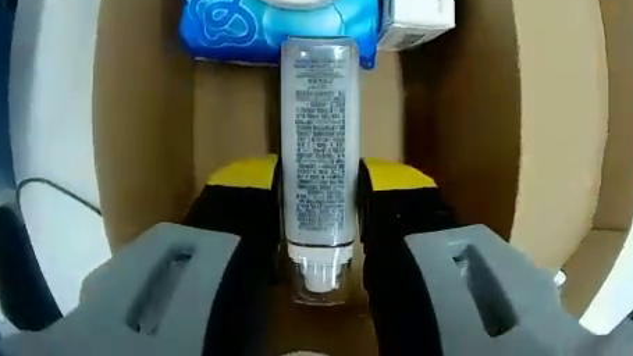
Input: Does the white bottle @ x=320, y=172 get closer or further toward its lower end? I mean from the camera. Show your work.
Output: Ends: lower x=321, y=303; upper x=318, y=37
Axis, upper to lower (right, down, forward): [0.02, 0.93, 0.38]
Result: further
